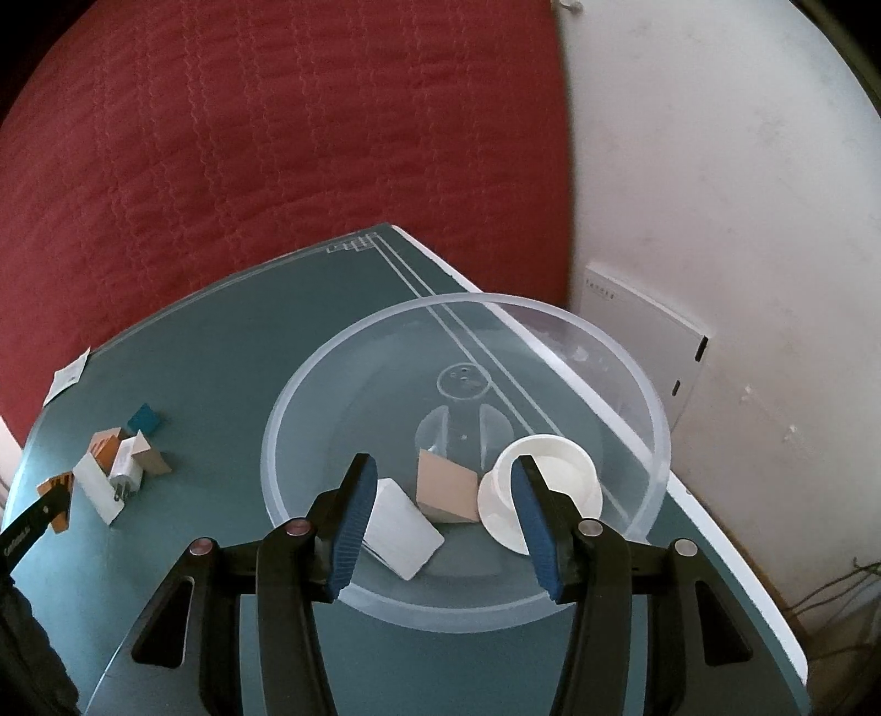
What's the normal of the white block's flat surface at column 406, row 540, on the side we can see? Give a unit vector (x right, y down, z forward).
(0.45, -0.21, -0.87)
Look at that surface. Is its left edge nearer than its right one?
yes
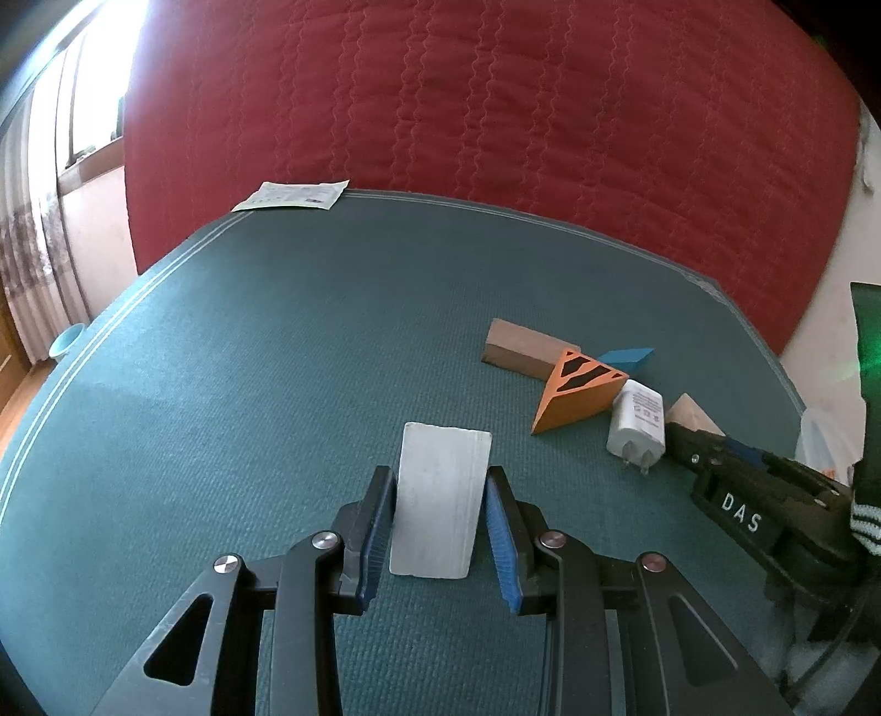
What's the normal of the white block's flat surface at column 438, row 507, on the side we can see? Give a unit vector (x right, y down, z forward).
(0.06, -0.02, -1.00)
